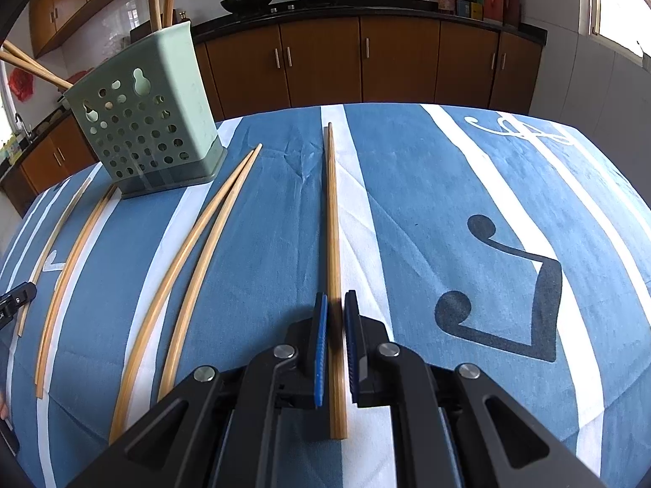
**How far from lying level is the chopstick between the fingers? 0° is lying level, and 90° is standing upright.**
0 degrees

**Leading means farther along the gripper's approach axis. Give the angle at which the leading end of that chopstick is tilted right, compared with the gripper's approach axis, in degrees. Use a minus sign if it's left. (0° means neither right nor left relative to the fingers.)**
-2

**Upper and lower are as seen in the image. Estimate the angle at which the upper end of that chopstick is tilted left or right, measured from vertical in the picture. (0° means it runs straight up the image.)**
2 degrees left

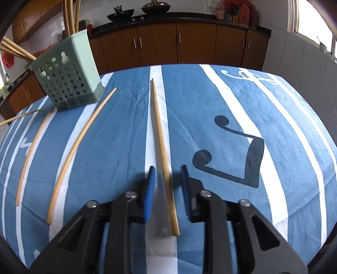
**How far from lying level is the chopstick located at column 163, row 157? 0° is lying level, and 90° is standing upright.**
1 degree

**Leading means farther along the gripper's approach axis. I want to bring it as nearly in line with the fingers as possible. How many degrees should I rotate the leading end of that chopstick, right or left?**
Turn it 11 degrees right

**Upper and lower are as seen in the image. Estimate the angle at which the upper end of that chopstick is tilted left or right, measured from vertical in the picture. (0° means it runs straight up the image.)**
9 degrees left

